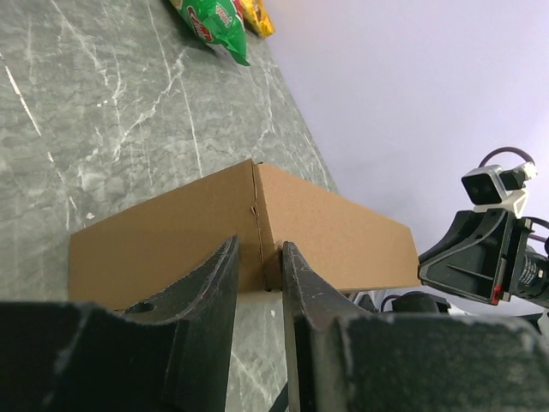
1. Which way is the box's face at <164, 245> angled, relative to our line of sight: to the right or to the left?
To the left
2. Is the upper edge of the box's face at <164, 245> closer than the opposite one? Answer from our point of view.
No
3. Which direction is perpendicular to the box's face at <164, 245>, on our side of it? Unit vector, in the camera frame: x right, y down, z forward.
x=-0.57, y=-0.25, z=-0.79
